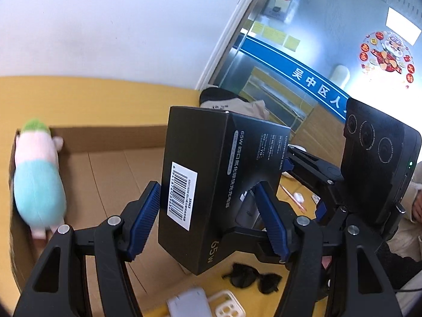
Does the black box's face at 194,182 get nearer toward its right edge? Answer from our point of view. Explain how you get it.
Normal (right, down, forward): (-0.56, 0.07, -0.83)
Result: Yes.
